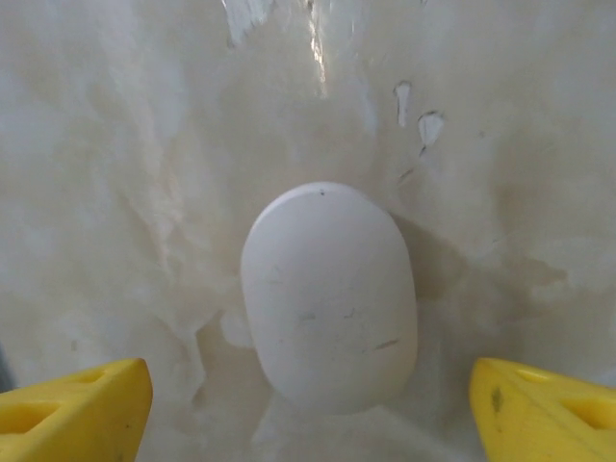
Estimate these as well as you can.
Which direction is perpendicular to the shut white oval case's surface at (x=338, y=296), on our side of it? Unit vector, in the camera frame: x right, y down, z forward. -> (0.00, 0.14, -0.99)
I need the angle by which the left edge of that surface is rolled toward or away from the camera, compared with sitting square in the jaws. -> 0 degrees
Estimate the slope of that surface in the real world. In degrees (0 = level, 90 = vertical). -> 7 degrees
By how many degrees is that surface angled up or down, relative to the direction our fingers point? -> 17 degrees up
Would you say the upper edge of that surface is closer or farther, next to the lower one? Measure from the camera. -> closer
